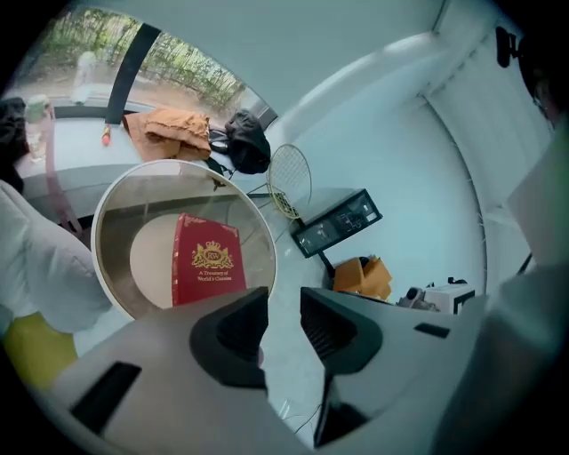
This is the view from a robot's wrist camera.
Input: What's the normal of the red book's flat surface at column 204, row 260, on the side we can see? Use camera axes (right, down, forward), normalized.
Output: x=0.74, y=-0.46, z=-0.48
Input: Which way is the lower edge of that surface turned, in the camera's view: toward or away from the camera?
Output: Toward the camera
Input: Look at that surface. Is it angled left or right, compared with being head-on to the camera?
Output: Right
